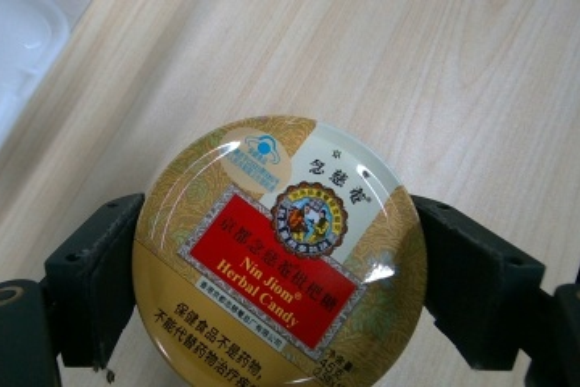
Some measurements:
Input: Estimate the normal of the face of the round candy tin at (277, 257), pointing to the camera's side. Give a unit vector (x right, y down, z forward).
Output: [0.12, -0.07, -0.99]
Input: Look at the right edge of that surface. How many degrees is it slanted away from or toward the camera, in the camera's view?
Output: 5° away.
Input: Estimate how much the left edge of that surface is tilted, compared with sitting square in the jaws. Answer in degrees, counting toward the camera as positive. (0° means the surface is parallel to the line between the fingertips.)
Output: -1
